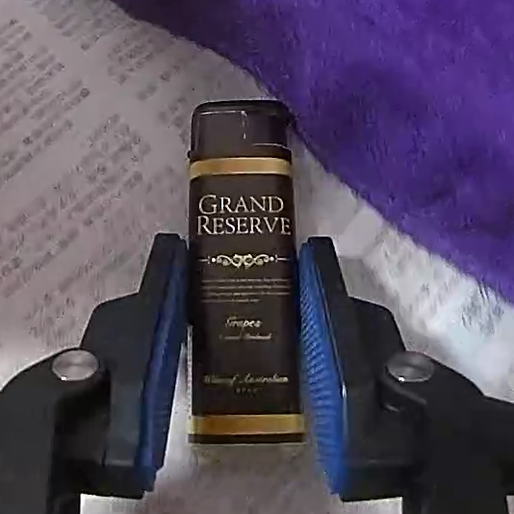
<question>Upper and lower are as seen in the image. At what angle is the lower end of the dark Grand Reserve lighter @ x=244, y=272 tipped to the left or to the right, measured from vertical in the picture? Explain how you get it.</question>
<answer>Ends: lower x=250, y=442; upper x=239, y=100
Result: 2 degrees to the right.</answer>
